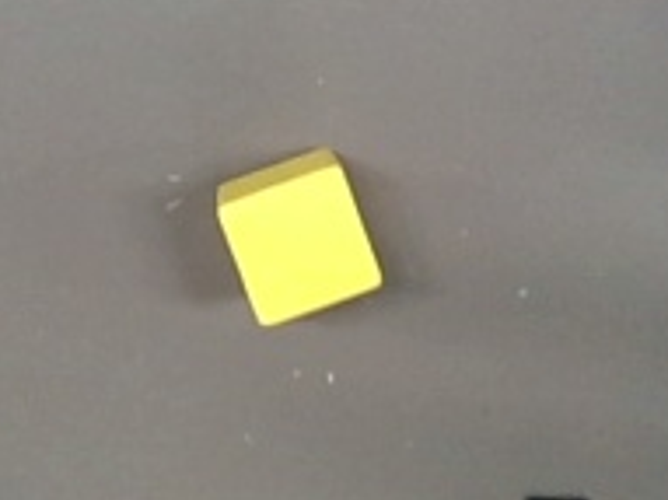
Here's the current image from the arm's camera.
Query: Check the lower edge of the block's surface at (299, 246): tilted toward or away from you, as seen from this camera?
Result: Away from me.
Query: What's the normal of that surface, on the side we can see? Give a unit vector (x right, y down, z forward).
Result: x=0.05, y=0.21, z=-0.98
